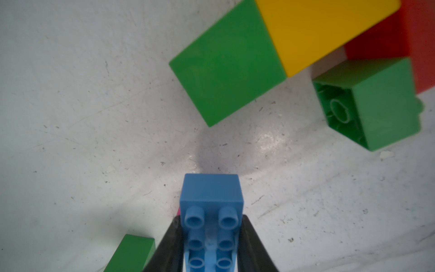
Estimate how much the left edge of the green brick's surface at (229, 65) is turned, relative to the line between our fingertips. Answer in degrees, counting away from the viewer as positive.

6

